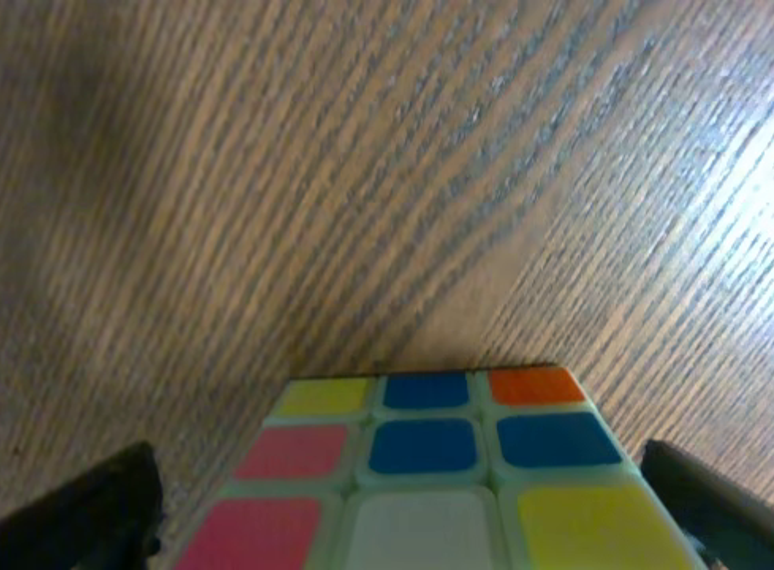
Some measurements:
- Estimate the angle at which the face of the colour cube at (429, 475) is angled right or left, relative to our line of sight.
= Left by 5 deg
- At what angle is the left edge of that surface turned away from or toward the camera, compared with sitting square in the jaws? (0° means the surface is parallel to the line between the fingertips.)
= Away from the camera by 5 deg
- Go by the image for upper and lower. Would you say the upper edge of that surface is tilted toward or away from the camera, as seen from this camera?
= Away from the camera
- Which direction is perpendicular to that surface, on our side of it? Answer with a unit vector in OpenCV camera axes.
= (-0.08, -0.96, -0.25)
